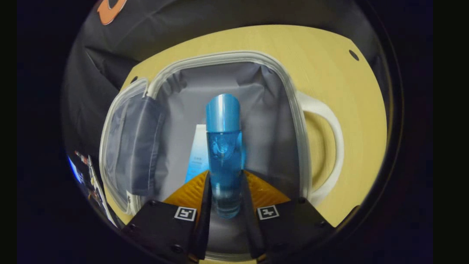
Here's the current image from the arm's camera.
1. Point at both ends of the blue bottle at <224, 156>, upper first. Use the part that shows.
<219, 94> and <229, 218>
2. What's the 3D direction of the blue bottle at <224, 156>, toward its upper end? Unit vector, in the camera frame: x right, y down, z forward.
x=-0.06, y=-0.99, z=-0.09
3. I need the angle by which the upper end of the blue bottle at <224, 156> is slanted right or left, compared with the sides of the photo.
4° left
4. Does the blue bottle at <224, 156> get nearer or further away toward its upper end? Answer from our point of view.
nearer
